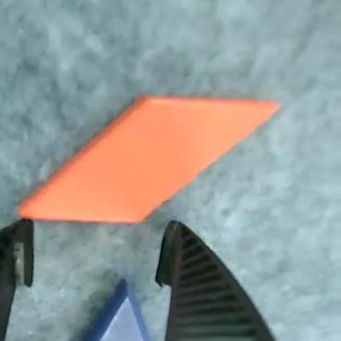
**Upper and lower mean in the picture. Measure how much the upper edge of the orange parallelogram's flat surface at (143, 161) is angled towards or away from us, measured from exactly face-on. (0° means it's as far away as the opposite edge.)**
24 degrees towards us

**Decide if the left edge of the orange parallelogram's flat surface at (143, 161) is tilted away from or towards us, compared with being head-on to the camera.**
towards us

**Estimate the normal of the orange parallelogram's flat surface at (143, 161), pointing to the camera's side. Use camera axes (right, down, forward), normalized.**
[0.25, 0.42, -0.87]

